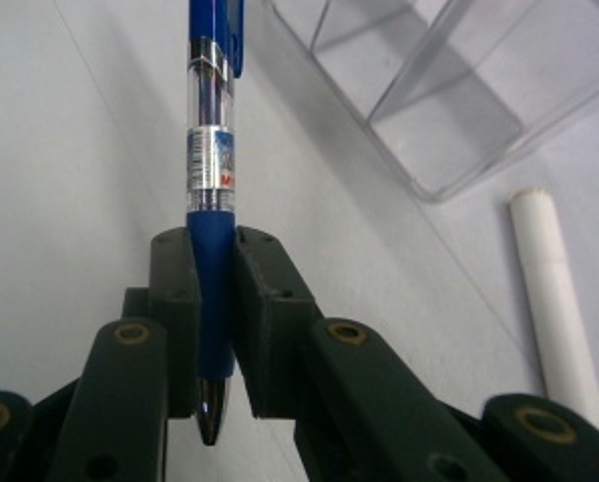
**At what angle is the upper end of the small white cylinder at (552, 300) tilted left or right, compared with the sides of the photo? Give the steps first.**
Ends: upper (530, 189); lower (578, 423)
Result: Left by 12°.

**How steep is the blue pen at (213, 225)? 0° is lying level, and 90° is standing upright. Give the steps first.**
Ends: upper (210, 0); lower (215, 445)
Axis, lower to upper (right, down, forward): (0.00, -1.00, -0.05)
Up: (0.24, -0.32, -0.92)
Result: 21°.

